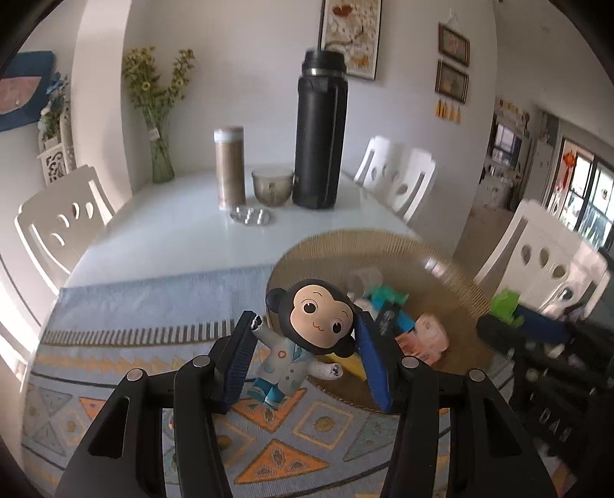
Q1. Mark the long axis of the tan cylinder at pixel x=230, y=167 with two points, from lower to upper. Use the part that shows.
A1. x=233, y=208 and x=227, y=126

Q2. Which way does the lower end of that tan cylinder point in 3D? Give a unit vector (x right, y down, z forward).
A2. [-0.05, 0.83, 0.56]

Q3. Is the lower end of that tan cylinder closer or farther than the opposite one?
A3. Farther

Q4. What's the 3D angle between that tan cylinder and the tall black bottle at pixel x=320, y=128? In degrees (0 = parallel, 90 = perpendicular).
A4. 3 deg

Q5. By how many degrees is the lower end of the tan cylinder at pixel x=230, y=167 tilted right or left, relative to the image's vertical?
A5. Right by 4 deg

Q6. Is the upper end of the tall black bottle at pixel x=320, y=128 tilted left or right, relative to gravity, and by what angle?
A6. Left by 2 deg

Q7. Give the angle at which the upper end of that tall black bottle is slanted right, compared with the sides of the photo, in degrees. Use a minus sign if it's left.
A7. 2

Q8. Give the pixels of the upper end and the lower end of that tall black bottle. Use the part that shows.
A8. x=322, y=49 and x=317, y=209

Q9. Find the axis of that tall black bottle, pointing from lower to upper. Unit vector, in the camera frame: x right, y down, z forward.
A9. [0.02, -0.85, -0.52]

